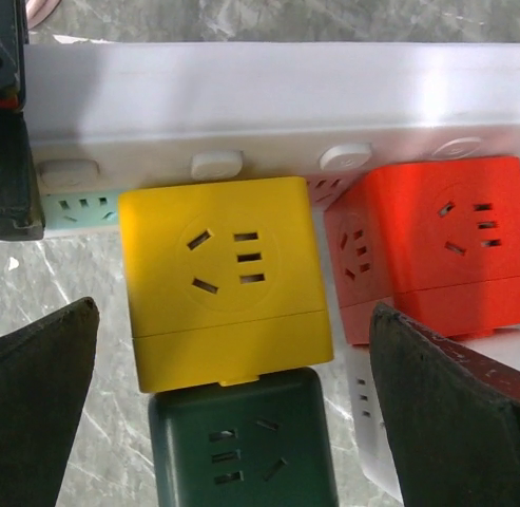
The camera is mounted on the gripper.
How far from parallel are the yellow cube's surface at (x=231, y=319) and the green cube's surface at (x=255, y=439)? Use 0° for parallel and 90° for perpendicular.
3°
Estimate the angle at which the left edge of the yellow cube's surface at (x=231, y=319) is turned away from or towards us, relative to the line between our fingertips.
9° towards
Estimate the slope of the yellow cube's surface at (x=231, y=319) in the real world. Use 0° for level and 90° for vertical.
35°
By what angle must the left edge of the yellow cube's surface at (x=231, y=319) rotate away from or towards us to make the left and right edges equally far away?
Turn it 7° away from us
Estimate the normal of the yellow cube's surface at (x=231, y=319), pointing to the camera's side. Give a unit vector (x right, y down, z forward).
(0.18, -0.18, -0.97)
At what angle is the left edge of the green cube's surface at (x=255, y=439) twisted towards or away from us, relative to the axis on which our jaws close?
10° towards
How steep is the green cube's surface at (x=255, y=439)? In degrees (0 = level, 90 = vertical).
35°
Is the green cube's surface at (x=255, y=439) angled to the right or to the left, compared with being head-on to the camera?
Right
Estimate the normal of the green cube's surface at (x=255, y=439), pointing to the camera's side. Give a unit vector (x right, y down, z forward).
(0.19, -0.12, -0.98)
